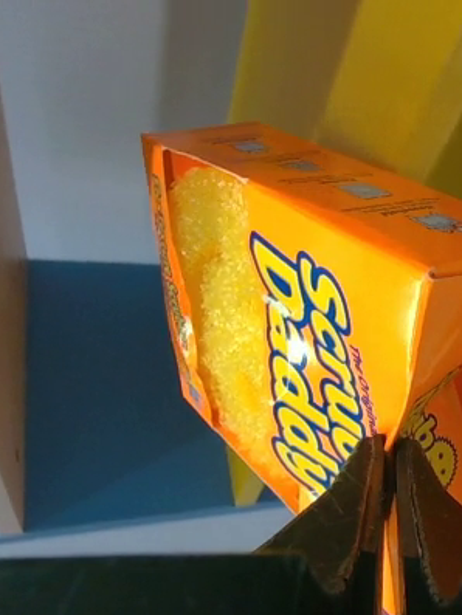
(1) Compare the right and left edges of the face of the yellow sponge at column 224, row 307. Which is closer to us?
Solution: Right
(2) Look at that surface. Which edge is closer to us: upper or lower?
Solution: Upper
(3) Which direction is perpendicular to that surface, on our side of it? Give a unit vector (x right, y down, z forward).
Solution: x=-0.86, y=0.26, z=-0.44
